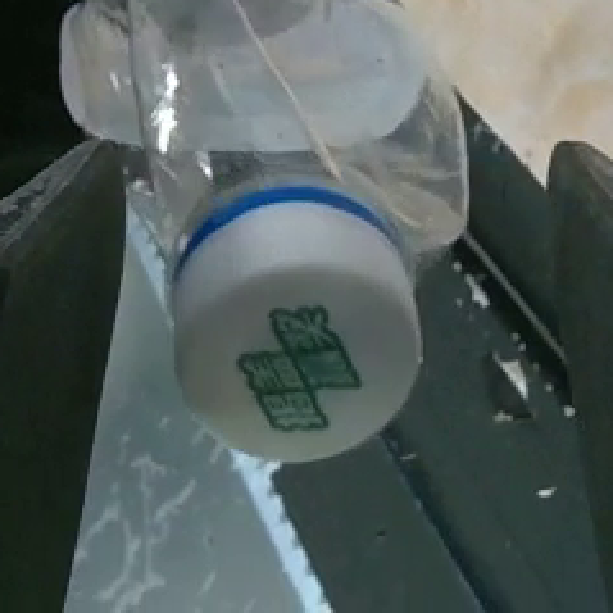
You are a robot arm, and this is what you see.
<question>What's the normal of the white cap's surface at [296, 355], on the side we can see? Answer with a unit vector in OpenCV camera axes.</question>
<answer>x=-0.01, y=0.45, z=-0.89</answer>
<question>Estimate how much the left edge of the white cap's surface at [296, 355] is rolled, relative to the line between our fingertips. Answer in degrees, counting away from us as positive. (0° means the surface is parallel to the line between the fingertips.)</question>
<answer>-2</answer>
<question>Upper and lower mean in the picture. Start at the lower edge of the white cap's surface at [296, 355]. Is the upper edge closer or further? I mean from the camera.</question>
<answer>closer</answer>
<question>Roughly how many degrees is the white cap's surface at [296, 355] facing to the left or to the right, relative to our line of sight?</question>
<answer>1° to the left</answer>
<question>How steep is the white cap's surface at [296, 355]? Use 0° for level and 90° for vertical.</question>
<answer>57°</answer>
